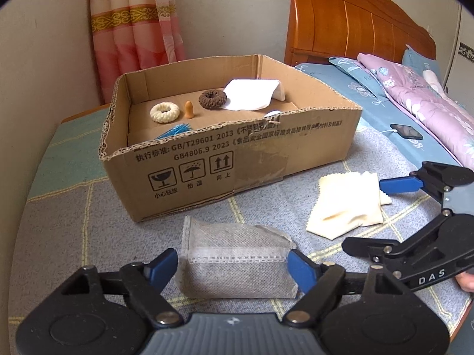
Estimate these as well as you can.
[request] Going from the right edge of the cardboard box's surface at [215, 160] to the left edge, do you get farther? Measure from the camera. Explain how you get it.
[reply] Normal (right, down, forward): [0.40, 0.64, -0.66]
Result: no
